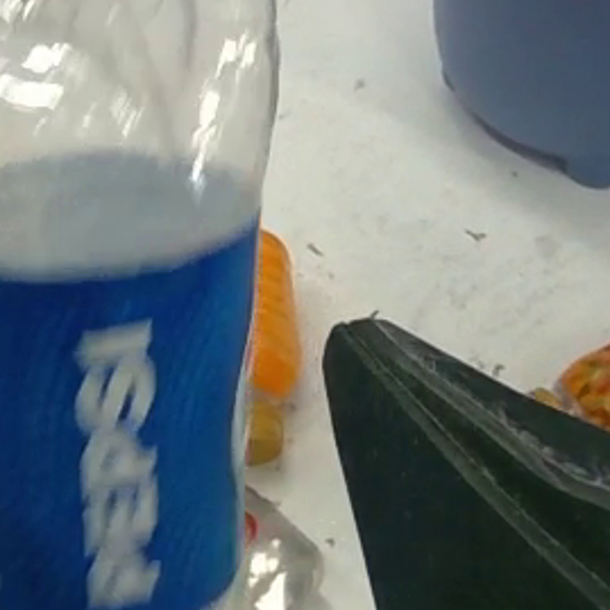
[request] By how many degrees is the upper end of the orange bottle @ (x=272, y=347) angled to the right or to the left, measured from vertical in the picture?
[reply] 3° right
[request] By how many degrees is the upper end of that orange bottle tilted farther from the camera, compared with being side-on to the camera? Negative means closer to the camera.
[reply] 20
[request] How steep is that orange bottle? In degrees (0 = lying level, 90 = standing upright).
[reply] 16°
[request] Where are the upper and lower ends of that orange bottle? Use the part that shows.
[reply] (x=277, y=232) and (x=267, y=465)
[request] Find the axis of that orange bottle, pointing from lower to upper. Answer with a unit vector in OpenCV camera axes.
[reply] [0.04, -0.92, 0.39]
